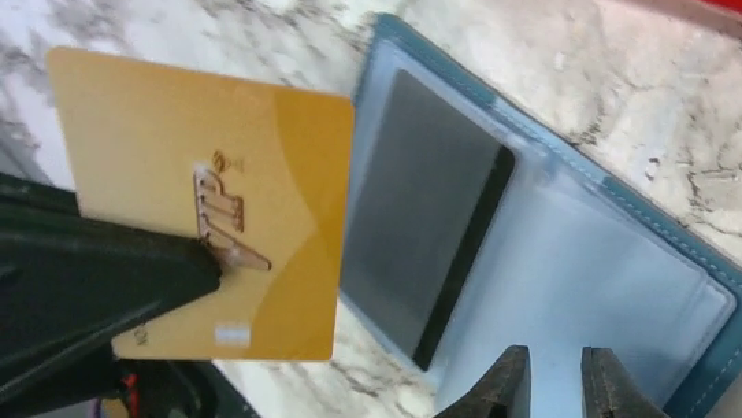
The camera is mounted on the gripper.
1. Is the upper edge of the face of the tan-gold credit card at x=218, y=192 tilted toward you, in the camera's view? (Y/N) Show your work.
Normal (right, down, forward): x=-0.07, y=0.55, z=-0.83
Result: Y
